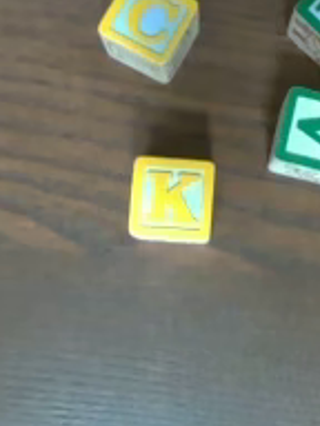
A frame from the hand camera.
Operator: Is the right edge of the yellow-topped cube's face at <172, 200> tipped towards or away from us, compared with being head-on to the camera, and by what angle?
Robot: 3° towards us
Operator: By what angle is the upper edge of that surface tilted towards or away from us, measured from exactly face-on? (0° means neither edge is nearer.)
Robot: 5° away from us
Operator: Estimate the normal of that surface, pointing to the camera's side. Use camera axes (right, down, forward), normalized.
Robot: x=-0.07, y=-0.06, z=-1.00
